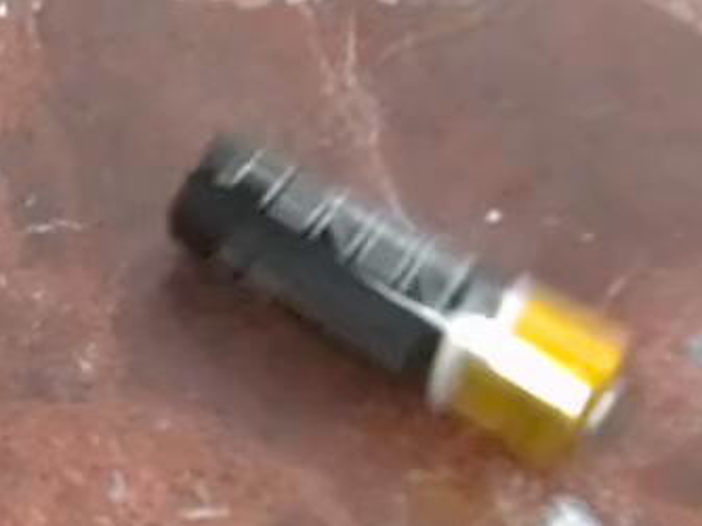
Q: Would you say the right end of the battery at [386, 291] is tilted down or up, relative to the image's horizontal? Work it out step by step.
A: Ends: right [606, 417]; left [185, 177]
Result: down
